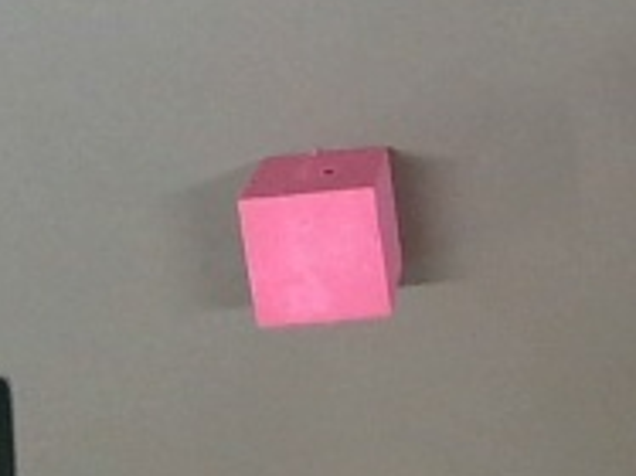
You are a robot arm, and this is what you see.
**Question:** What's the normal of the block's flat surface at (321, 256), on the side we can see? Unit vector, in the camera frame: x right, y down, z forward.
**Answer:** [-0.18, 0.36, -0.92]

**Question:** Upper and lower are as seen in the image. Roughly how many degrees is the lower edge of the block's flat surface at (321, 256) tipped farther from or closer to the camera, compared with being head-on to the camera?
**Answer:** 22° farther

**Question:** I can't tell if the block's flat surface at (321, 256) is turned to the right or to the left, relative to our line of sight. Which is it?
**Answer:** left

